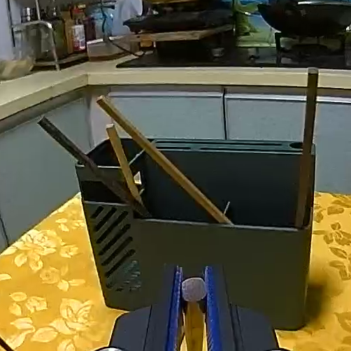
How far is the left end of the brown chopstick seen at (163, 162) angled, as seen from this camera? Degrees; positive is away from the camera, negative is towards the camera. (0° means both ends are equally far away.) -17
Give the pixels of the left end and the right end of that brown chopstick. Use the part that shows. (98, 97) and (229, 226)
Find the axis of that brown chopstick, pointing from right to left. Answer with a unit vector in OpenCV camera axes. [-0.67, -0.66, -0.32]
